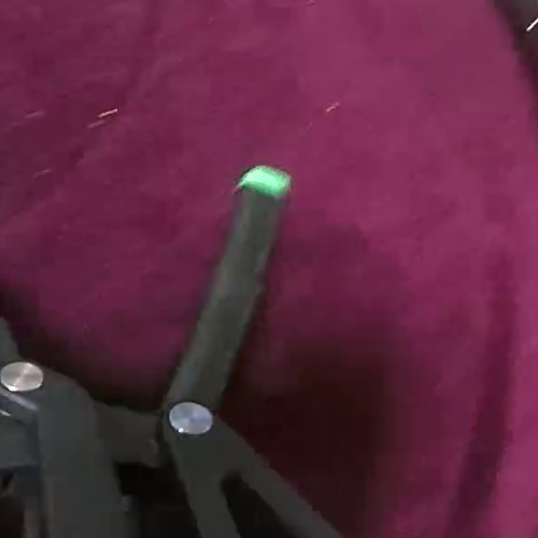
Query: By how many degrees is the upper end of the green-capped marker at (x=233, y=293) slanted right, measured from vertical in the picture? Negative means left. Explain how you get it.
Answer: Ends: upper (x=267, y=166); lower (x=187, y=415)
Result: 18
